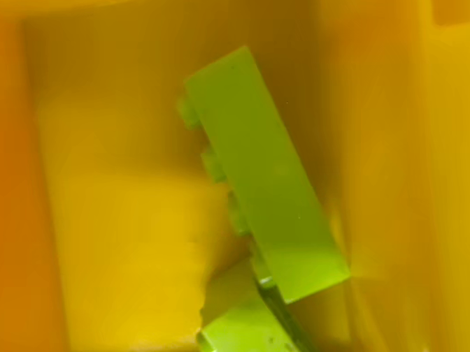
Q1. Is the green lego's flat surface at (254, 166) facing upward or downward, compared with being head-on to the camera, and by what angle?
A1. downward by 7 degrees

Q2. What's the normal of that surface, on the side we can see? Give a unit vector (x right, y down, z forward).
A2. x=0.00, y=0.15, z=-0.99

